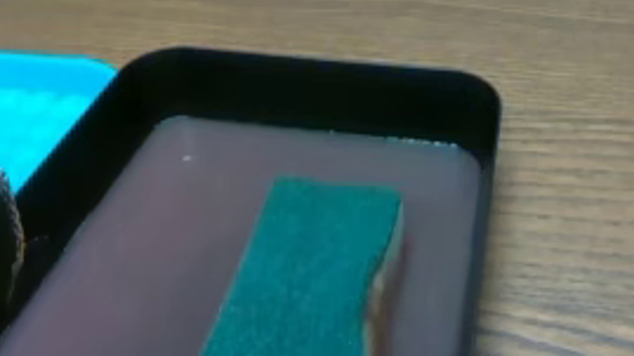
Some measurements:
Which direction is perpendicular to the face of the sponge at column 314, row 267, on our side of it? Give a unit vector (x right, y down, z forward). [-0.08, -0.74, -0.67]
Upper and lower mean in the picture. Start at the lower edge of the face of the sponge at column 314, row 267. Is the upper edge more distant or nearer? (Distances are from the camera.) more distant
